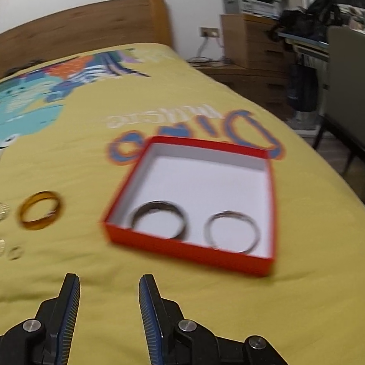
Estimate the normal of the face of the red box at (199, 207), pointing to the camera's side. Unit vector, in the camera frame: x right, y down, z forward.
x=-0.01, y=-0.77, z=-0.64
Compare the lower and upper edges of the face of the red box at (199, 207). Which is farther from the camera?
the upper edge
